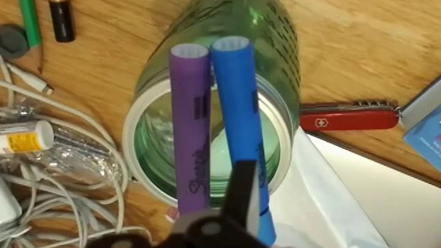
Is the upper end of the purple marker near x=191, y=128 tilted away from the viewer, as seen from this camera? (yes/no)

No

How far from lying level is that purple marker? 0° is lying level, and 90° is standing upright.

1 deg

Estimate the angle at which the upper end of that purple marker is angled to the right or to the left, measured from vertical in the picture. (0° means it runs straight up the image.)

1 deg left

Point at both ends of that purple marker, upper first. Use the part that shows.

x=189, y=43 and x=193, y=213

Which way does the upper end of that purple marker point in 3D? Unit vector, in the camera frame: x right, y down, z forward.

[0.01, -0.87, -0.50]

